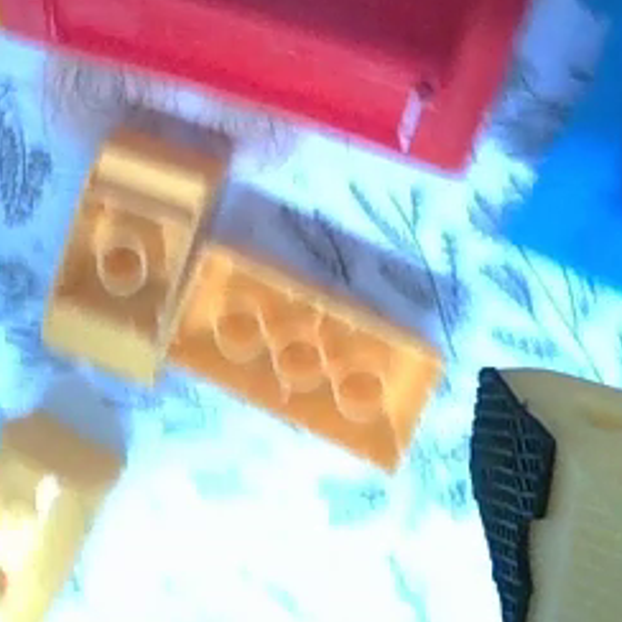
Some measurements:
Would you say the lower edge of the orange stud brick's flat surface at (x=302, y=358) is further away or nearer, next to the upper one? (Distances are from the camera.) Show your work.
Normal (right, down, forward): [-0.16, 0.20, -0.97]
Result: further away
